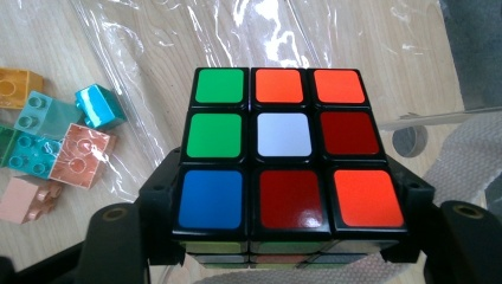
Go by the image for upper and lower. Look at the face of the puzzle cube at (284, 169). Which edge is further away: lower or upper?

Upper

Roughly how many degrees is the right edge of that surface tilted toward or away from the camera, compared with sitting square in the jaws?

1 deg toward

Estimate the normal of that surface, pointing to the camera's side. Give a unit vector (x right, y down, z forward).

(-0.01, -0.53, -0.85)

